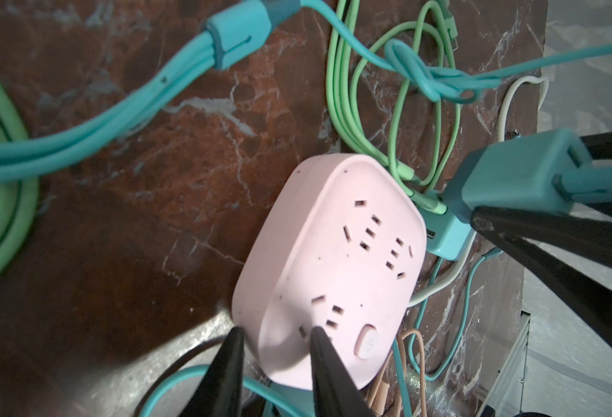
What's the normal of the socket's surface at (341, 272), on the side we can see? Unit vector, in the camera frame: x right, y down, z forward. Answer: (0.62, 0.15, -0.77)
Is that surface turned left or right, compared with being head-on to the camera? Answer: right
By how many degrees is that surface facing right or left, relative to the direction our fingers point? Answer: 32° right
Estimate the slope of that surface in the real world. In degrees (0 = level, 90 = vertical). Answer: 1°
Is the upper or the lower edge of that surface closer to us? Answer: upper
